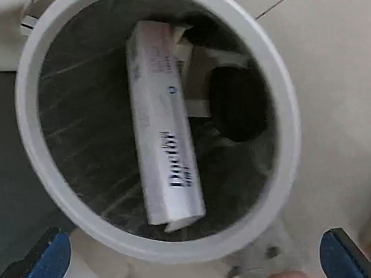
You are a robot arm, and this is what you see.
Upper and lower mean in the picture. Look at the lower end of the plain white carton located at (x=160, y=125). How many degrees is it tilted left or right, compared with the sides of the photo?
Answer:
right by 9°
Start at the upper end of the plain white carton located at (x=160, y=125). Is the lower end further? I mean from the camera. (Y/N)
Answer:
N
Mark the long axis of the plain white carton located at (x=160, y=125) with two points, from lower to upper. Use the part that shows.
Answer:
(x=179, y=229) and (x=144, y=20)
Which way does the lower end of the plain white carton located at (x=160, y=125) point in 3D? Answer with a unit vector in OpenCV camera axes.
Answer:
x=0.18, y=0.94, z=-0.28
